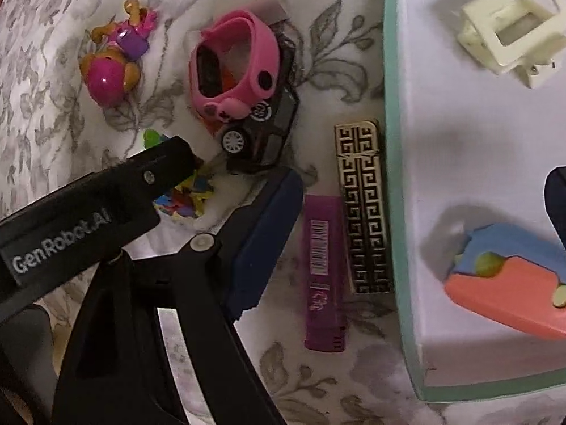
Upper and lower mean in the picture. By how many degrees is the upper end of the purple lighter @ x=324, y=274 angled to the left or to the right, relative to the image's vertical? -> 2° left.
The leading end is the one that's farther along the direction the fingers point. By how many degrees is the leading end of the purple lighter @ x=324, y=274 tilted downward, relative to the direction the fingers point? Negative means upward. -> -55
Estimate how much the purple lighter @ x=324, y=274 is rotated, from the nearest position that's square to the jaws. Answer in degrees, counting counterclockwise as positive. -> 1
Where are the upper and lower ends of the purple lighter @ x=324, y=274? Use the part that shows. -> x=323, y=195 and x=328, y=352
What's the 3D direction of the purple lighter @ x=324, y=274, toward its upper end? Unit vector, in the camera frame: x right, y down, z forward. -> [0.05, -1.00, -0.05]
